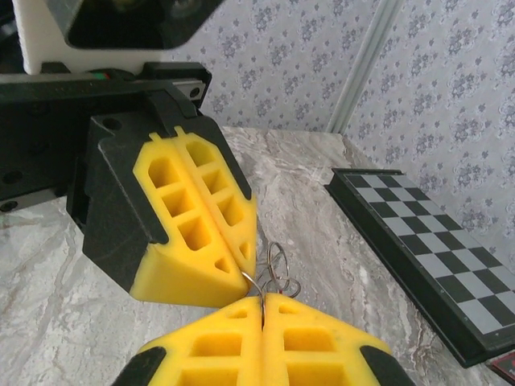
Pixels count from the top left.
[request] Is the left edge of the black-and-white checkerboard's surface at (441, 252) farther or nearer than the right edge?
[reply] nearer
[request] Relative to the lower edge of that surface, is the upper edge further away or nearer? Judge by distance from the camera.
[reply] further away
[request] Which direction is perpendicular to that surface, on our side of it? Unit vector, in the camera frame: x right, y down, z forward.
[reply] x=0.25, y=-0.78, z=-0.58
